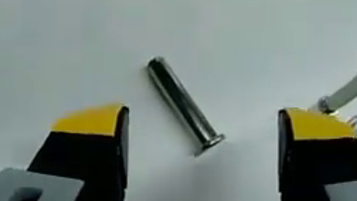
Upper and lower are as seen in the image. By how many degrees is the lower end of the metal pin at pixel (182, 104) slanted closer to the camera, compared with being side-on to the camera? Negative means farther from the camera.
9
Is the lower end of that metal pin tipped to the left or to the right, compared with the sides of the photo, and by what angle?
37° to the right.
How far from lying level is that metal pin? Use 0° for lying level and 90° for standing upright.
1°.
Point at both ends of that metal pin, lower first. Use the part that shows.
(214, 146) and (151, 61)
